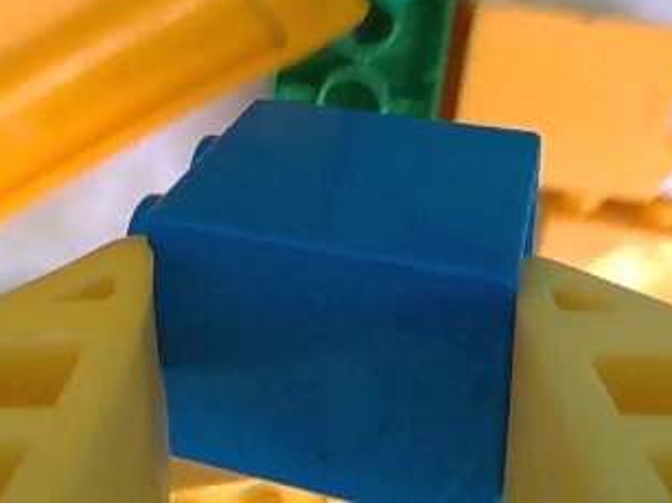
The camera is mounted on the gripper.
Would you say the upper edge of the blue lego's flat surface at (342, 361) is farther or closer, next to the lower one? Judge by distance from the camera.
closer
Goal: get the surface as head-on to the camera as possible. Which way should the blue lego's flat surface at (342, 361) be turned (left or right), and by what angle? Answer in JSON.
{"turn": "right", "degrees": 15}
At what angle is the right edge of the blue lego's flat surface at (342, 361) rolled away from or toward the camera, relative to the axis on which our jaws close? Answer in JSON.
{"direction": "toward", "degrees": 12}
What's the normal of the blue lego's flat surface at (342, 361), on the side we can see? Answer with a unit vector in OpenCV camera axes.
(-0.21, 0.50, -0.84)
